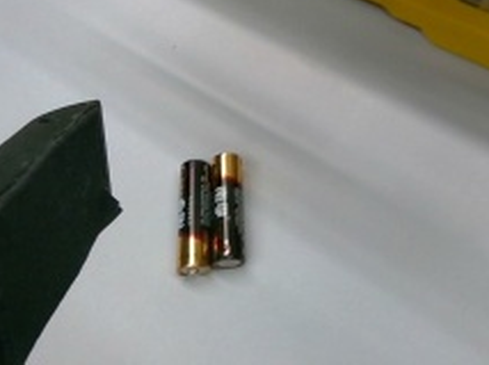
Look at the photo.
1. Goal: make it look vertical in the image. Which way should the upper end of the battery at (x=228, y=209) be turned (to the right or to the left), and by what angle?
Turn it right by 1 degree.
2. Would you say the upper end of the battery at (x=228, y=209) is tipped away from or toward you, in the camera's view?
Away.
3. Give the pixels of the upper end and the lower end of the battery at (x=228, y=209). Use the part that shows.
(x=227, y=153) and (x=229, y=268)
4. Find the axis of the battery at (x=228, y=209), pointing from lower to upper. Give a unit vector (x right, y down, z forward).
(-0.04, -0.91, 0.42)
